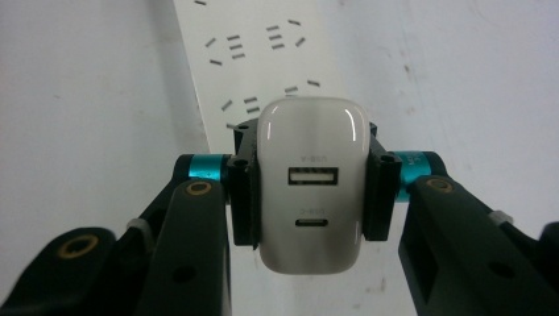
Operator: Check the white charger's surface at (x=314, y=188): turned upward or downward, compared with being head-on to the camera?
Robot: downward
